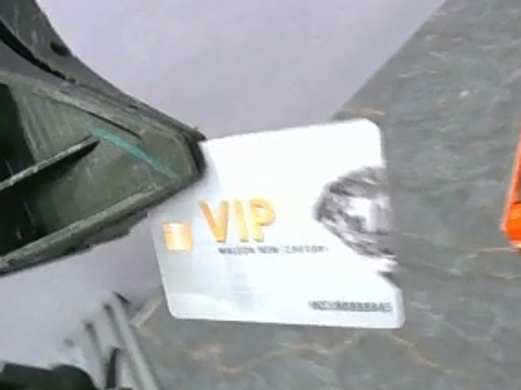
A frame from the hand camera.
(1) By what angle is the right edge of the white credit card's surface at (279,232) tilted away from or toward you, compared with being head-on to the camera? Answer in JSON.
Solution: {"direction": "toward", "degrees": 35}
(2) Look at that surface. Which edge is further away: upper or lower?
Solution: lower
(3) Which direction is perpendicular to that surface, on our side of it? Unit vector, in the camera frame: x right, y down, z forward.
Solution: [-0.58, 0.19, -0.79]
